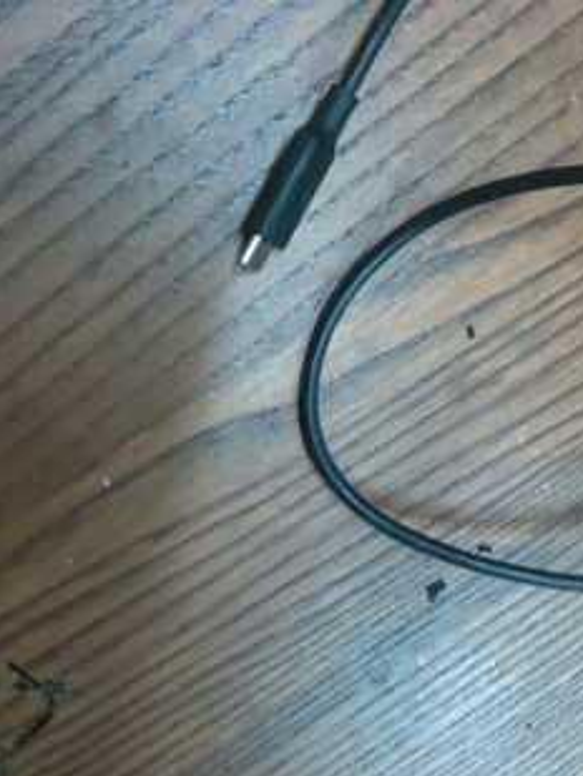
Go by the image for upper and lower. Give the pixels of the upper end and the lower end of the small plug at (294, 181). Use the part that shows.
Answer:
(345, 91) and (245, 267)
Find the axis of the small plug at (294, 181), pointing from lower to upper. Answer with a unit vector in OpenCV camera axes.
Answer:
(0.50, -0.87, -0.04)
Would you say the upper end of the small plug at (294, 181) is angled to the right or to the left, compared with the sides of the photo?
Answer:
right
